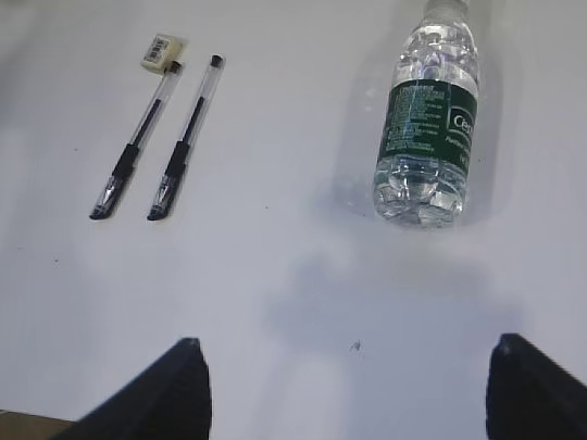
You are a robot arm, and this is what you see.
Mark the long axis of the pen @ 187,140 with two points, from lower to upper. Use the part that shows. 154,222 and 220,56
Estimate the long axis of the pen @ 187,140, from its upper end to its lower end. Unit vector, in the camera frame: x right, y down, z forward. (-0.29, 0.91, -0.29)
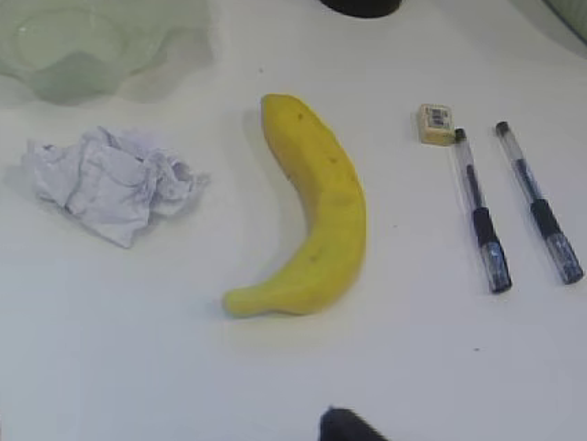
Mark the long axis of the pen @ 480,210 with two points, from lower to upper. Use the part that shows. 503,292 and 457,129
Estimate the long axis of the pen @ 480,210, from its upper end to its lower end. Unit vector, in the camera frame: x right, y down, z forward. (0.03, 0.71, -0.70)
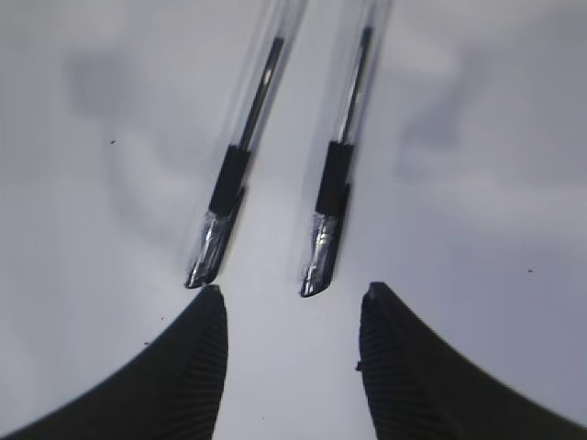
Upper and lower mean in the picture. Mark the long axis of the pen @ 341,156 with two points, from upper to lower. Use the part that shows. 374,1 and 312,298
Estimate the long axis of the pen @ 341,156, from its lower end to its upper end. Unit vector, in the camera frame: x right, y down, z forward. (0.18, -0.95, -0.26)
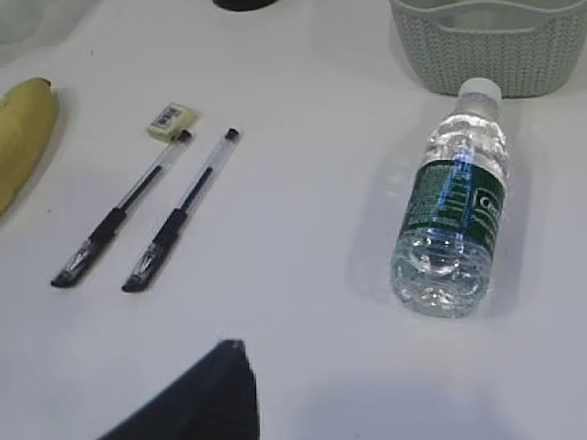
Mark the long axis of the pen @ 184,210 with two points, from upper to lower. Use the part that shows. 235,130 and 130,293
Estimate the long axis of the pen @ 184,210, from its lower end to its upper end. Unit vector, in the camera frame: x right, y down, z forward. (0.38, -0.77, 0.51)
